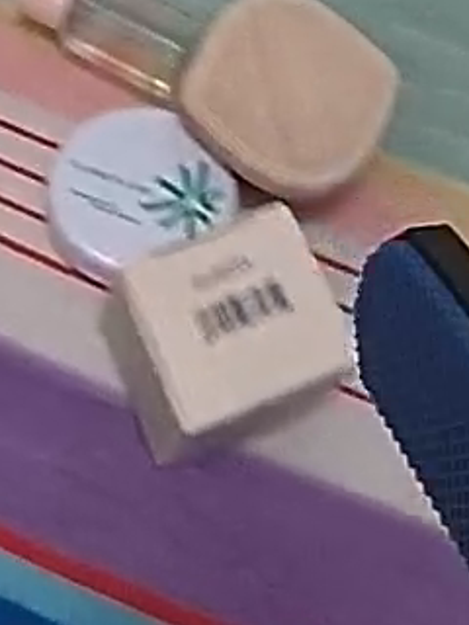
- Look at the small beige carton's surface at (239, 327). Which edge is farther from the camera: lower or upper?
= Upper
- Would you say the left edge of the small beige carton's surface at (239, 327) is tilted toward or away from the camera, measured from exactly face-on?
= Toward
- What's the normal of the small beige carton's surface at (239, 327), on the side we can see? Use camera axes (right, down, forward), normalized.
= (0.21, -0.31, -0.93)
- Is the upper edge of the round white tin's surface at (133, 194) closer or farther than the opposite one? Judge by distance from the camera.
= Farther
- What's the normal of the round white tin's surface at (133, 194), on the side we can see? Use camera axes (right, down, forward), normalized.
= (0.17, -0.37, -0.92)
